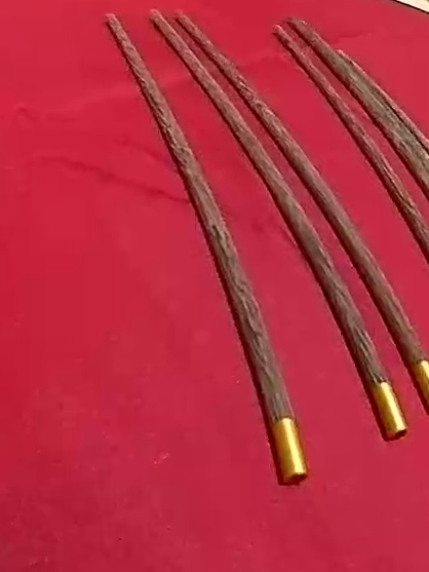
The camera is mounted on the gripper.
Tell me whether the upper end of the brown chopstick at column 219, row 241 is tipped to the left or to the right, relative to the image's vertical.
left
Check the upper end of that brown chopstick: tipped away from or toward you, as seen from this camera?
away
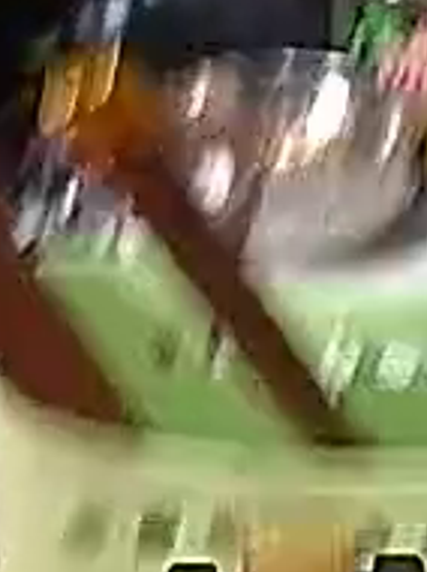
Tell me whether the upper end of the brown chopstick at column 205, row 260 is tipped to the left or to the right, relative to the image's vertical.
left
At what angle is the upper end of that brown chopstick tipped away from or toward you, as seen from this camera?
46 degrees toward
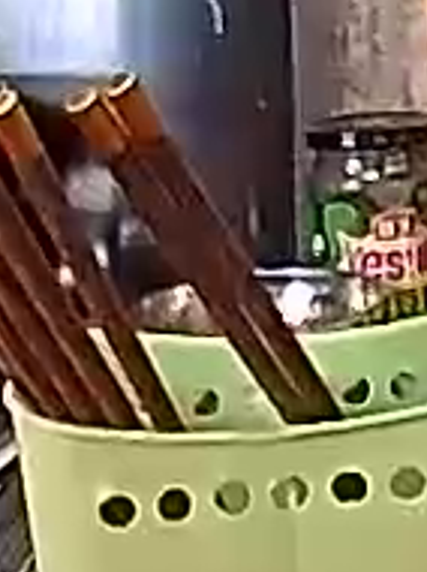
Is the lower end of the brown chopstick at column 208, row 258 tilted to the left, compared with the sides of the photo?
nope
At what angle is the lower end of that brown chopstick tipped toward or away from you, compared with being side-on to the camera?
36 degrees away
